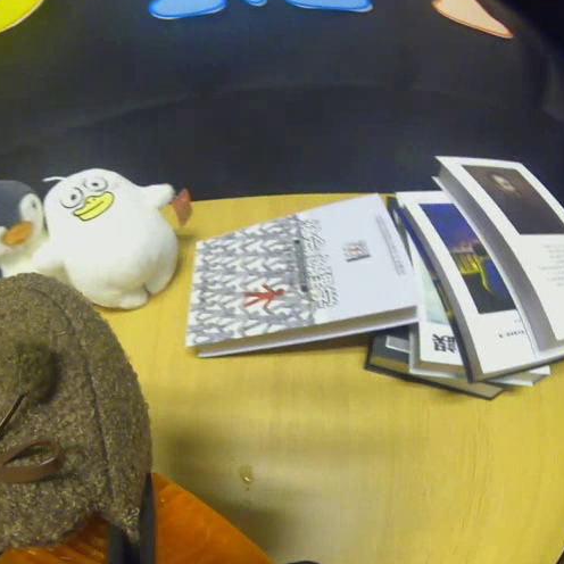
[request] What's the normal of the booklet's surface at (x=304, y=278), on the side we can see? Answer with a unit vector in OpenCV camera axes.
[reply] x=-0.32, y=-0.58, z=-0.75
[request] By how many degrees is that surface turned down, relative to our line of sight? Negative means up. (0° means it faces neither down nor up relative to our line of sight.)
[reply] -38
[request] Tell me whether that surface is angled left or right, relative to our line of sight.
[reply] Left
